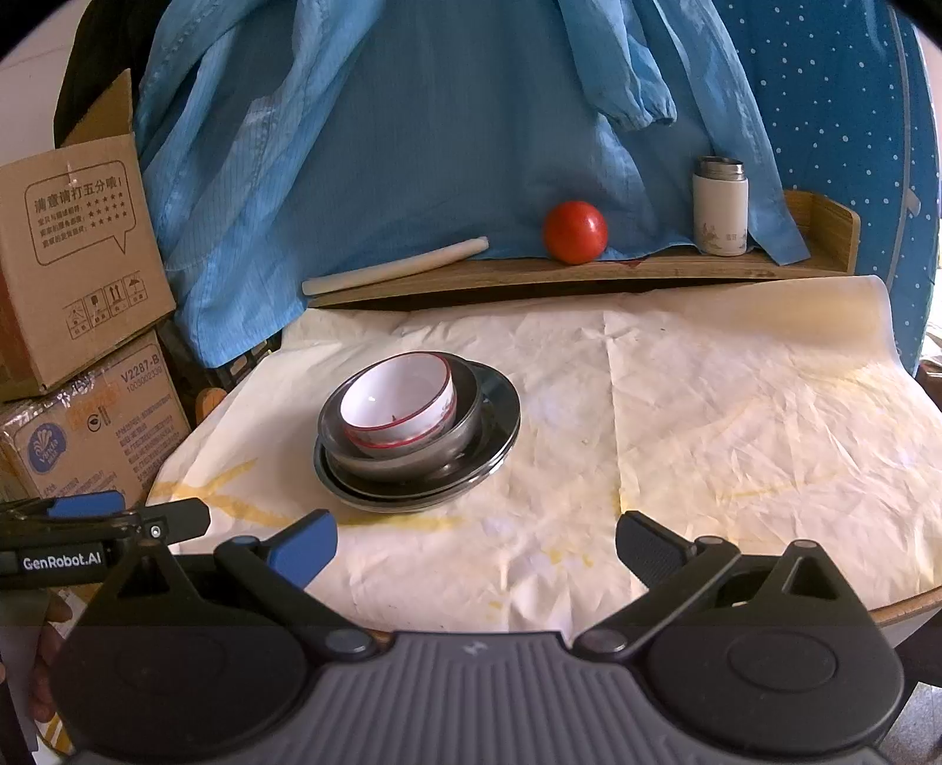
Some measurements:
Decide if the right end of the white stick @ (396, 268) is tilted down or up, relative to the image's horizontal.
up
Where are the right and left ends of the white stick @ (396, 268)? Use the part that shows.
(489, 247) and (303, 294)
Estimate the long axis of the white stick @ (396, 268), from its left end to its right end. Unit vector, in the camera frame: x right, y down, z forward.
[0.98, -0.20, -0.05]
